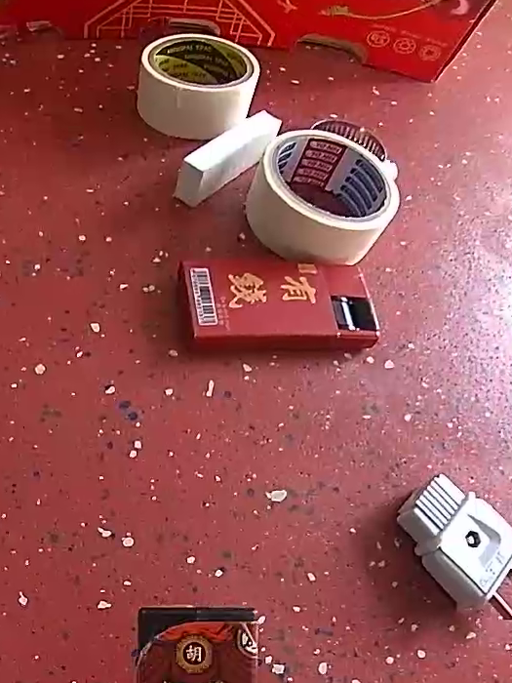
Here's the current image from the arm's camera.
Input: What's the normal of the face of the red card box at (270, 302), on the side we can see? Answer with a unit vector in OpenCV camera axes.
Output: (0.23, -0.48, -0.85)
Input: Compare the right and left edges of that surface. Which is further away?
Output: the right edge
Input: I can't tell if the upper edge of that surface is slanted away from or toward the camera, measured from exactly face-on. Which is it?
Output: away from the camera
